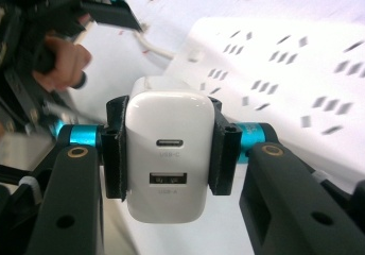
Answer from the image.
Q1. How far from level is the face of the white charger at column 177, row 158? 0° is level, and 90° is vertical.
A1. 57°

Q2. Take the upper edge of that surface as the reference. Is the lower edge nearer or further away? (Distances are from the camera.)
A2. Further away

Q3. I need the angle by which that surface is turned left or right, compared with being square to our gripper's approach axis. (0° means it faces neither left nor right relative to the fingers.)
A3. Left by 1°

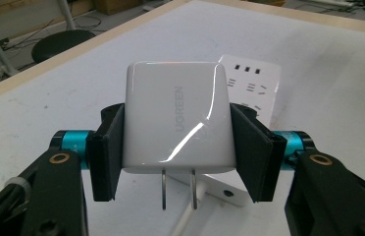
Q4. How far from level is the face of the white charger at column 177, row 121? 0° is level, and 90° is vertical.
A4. 25°

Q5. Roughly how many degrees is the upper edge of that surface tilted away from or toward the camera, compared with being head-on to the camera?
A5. Away by 19°

